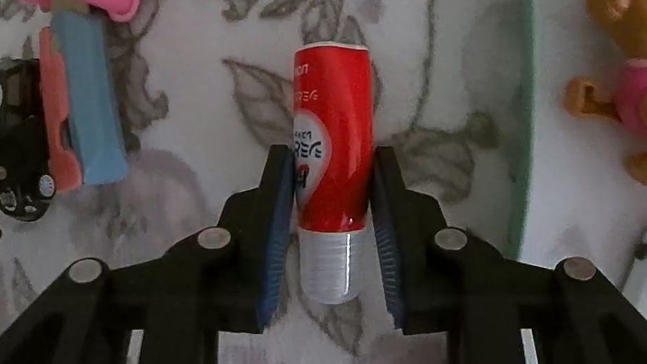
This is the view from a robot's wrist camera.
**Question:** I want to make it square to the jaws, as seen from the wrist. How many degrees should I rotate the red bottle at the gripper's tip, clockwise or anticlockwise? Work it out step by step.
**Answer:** Ends: upper (x=332, y=42); lower (x=333, y=304)
Axis, lower to upper (right, down, forward): [0.00, -0.96, -0.27]
Fingers: [0.00, -0.55, 0.84]
Result: 0 degrees

